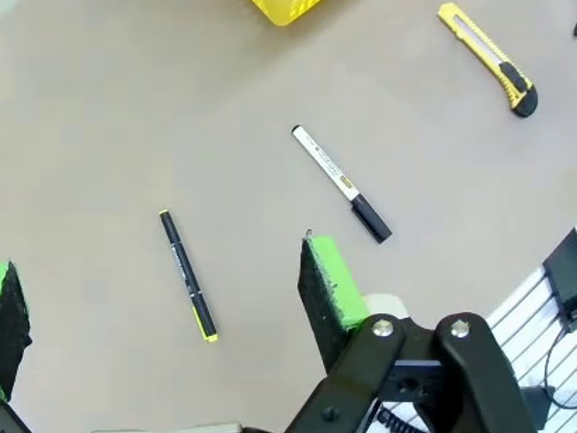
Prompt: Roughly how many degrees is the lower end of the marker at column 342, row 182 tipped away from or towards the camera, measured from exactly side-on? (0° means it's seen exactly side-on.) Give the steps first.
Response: Ends: lower column 387, row 238; upper column 295, row 126
Axis, upper to lower (right, down, forward): [0.61, 0.78, -0.12]
Result: 6° towards

